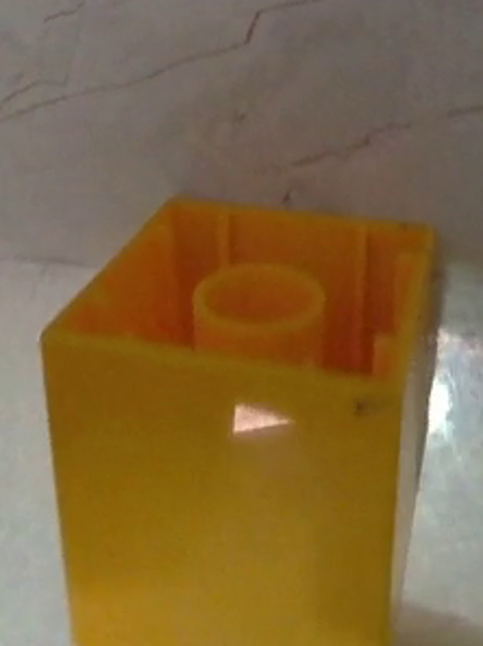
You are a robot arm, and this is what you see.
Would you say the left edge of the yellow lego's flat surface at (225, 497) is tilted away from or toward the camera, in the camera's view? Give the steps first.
Normal (right, down, forward): [-0.29, 0.48, -0.83]
Result: away
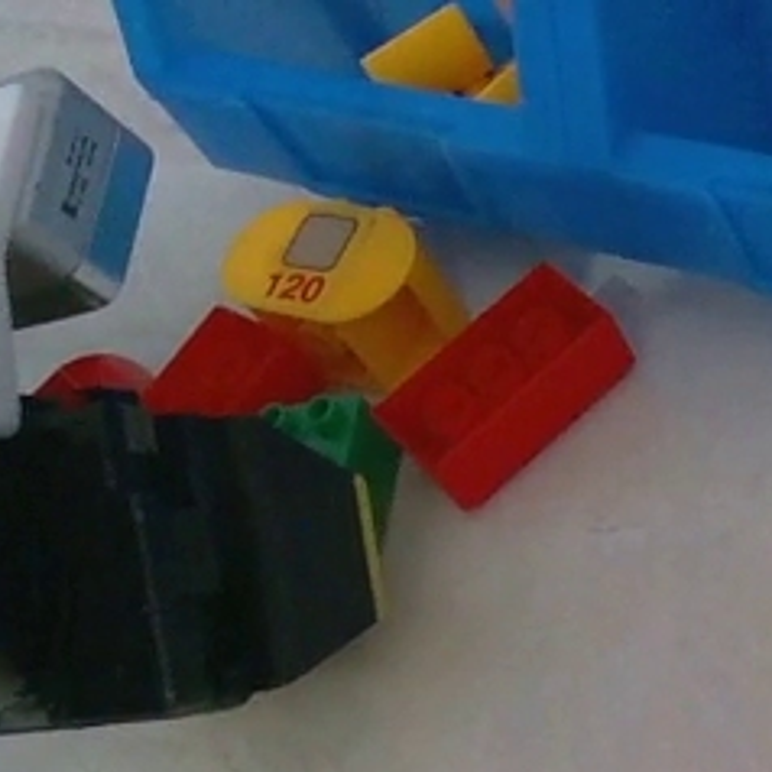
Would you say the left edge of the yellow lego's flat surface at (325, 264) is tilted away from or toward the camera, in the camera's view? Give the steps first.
Normal (right, down, forward): [-0.48, -0.58, -0.66]
Result: away
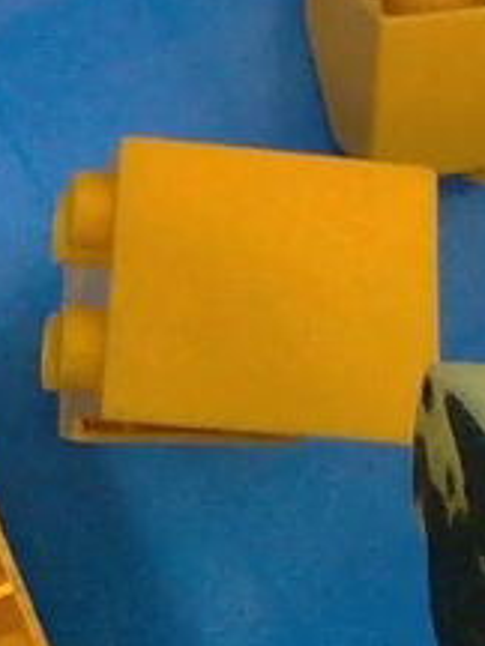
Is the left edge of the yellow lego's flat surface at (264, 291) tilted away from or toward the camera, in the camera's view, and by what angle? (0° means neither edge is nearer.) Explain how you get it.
Normal (right, down, forward): [0.24, -0.04, -0.97]
Result: toward by 15 degrees
